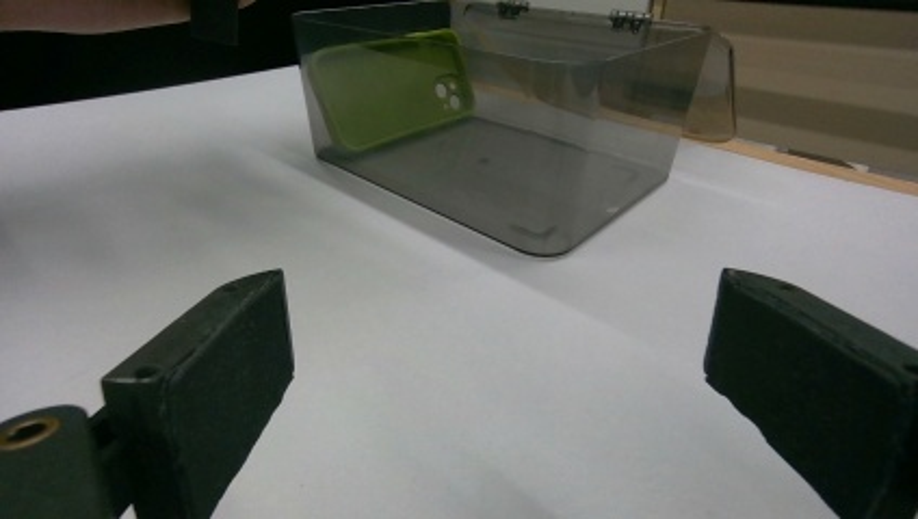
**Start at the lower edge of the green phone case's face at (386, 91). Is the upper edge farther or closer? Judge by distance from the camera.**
closer

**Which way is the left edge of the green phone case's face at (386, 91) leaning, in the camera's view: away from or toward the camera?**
away

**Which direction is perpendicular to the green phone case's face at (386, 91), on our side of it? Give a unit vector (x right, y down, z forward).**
[-0.69, 0.41, -0.60]

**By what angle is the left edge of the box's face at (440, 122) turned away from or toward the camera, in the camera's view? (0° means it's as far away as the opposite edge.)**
away by 46 degrees

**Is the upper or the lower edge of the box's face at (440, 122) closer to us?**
upper

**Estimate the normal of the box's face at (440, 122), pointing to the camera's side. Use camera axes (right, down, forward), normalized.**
[-0.68, 0.41, -0.61]

